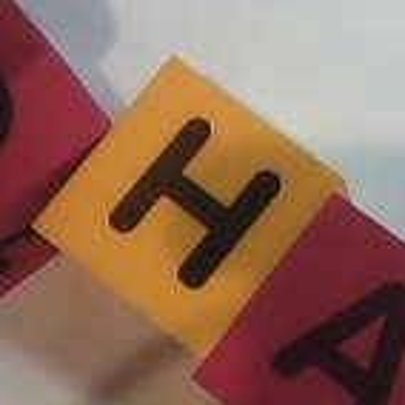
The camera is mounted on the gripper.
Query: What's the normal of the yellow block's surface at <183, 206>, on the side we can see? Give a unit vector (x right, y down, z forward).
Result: x=-0.17, y=-0.24, z=-0.96
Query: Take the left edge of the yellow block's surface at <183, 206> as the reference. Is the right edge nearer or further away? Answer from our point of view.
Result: Nearer.
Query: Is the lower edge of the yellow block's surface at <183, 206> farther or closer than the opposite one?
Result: Closer.
